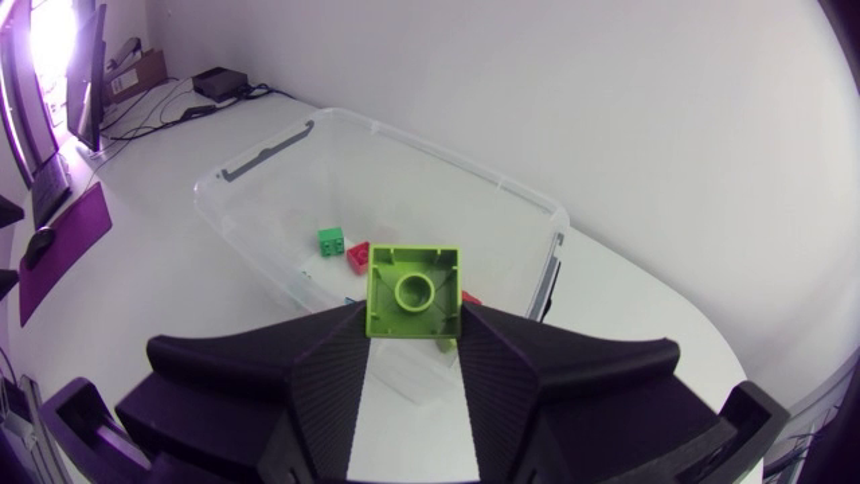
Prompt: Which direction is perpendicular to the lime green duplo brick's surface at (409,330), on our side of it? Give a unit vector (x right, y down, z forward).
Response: x=0.08, y=-0.40, z=-0.91

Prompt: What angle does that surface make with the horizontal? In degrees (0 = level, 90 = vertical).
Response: 18 degrees.

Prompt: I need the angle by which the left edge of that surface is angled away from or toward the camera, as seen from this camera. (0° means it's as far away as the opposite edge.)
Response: Toward by 1 degree.

